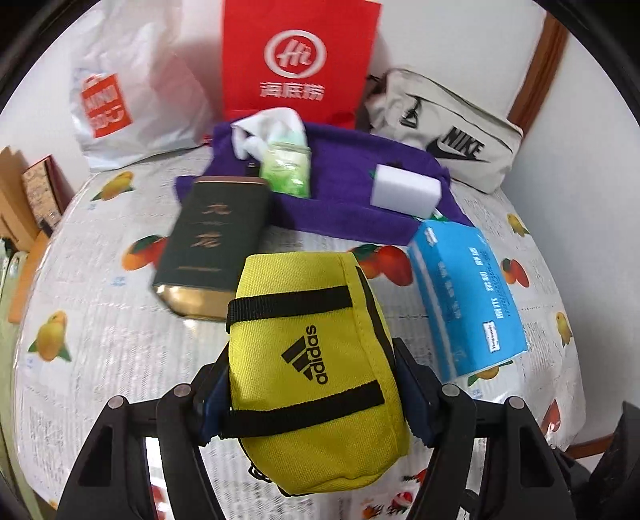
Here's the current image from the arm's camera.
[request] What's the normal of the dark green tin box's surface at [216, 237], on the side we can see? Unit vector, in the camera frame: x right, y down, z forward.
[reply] (0.17, -0.56, -0.81)
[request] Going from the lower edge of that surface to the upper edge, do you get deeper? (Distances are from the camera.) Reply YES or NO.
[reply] YES
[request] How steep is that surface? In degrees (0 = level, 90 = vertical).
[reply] 0°
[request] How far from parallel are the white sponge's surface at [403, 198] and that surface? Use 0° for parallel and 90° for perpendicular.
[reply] 86°
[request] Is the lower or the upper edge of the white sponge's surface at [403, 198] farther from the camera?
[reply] lower
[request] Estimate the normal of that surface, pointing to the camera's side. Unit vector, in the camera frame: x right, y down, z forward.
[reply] (-0.26, 0.81, -0.52)
